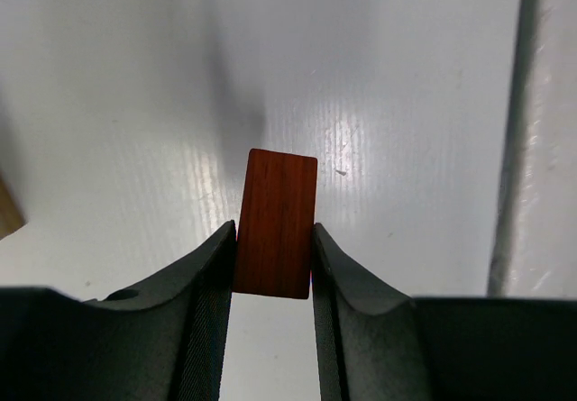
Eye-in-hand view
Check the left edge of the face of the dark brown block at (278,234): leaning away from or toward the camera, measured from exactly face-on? Toward.
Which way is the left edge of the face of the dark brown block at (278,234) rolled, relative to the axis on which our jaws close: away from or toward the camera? Toward.
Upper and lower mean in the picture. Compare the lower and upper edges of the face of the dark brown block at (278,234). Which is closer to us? Lower.
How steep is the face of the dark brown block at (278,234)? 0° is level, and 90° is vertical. 38°.
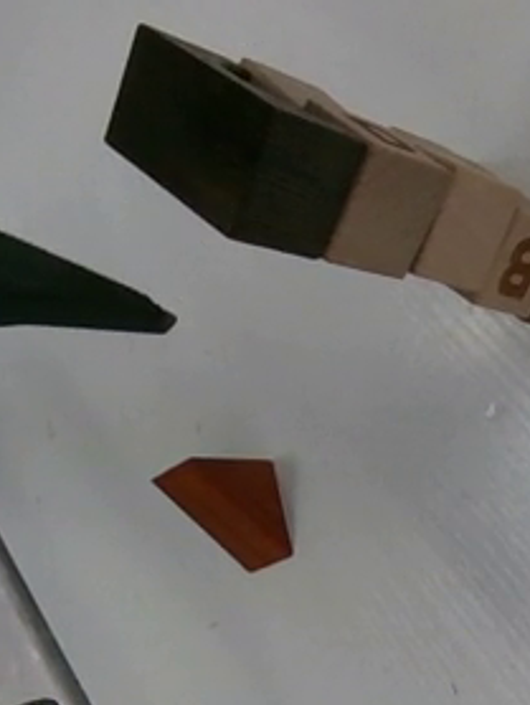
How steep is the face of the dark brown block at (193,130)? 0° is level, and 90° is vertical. 2°.
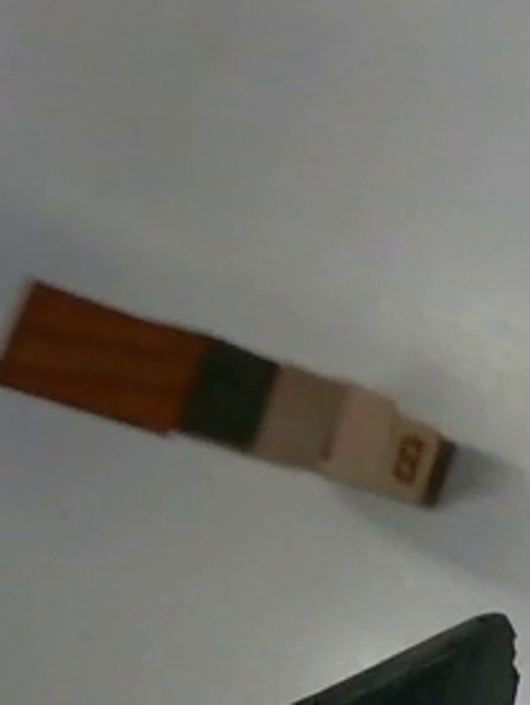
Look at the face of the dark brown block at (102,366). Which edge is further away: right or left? Left.
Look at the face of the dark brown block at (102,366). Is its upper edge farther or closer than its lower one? Farther.
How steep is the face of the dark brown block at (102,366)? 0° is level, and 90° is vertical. 9°.
